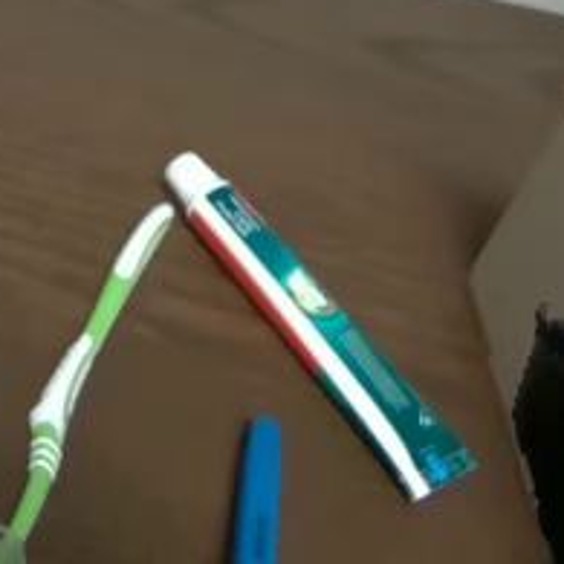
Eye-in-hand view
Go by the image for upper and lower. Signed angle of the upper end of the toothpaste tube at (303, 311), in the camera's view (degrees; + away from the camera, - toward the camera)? 19
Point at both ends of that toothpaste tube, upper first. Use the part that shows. (175, 159) and (451, 485)
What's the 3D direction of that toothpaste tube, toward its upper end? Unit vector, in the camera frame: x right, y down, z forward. (-0.60, -0.72, 0.34)
